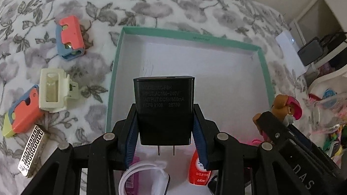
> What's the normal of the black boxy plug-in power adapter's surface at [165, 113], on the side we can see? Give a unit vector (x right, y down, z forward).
x=0.05, y=0.24, z=-0.97
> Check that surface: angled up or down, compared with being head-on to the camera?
Down
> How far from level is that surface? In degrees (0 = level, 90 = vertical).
31°
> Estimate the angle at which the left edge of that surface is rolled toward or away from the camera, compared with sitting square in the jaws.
1° away from the camera
